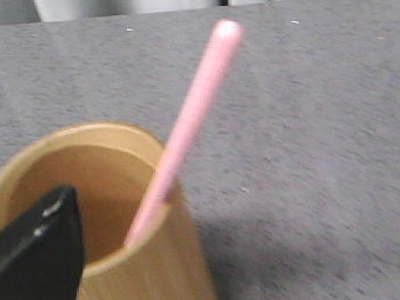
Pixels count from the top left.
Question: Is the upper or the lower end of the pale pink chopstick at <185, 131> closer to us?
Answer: Upper.

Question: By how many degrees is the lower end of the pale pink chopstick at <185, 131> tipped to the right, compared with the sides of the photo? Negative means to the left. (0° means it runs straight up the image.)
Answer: -25

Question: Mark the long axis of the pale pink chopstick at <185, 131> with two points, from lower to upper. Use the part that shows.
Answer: <131, 249> and <235, 22>

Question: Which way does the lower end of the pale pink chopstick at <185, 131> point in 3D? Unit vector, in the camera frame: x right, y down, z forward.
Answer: x=-0.30, y=0.61, z=0.73

